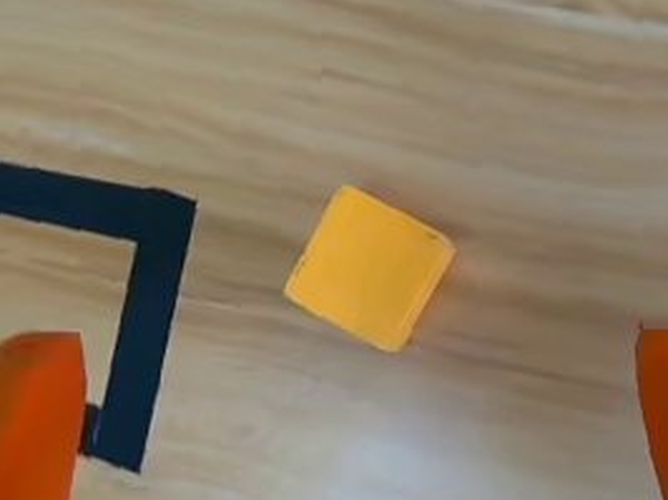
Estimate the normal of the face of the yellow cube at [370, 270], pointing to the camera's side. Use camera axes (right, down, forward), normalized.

[-0.17, -0.06, -0.98]

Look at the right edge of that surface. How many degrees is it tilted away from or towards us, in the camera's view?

8 degrees towards us

